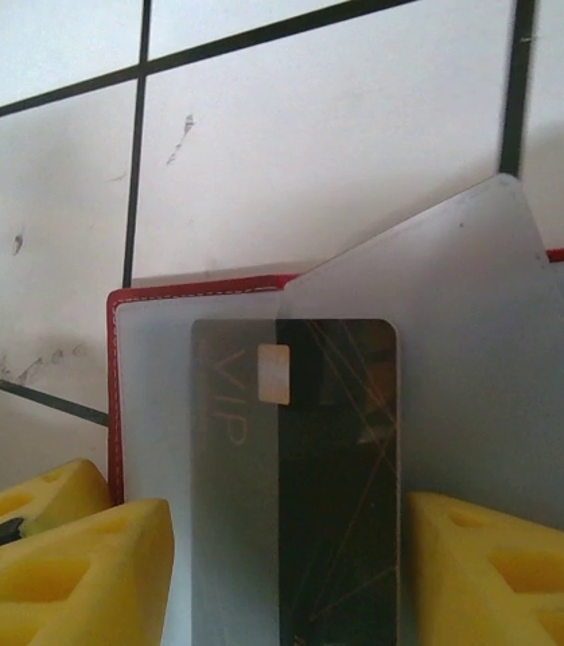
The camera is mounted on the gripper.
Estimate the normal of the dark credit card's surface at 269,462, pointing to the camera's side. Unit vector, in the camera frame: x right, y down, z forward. [-0.75, 0.03, -0.66]
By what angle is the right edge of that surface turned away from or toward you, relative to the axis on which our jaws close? toward me by 49°
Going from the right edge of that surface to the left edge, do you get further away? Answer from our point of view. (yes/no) yes
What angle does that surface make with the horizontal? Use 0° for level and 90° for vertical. 13°
